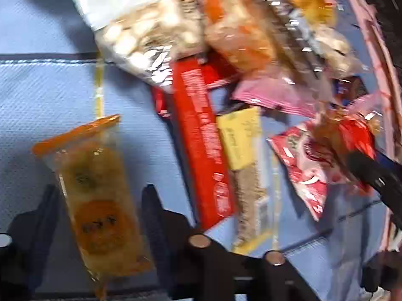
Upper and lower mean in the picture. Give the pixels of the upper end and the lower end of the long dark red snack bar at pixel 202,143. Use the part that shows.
180,59 and 218,227
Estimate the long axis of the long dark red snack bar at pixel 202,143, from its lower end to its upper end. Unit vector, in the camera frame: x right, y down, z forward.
x=-0.22, y=-0.95, z=-0.23
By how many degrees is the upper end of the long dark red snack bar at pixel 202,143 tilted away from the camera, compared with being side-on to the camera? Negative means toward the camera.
-13
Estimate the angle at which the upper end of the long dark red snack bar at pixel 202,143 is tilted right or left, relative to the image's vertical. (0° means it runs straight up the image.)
Left by 13 deg
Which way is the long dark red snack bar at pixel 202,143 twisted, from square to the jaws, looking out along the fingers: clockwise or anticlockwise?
Anticlockwise
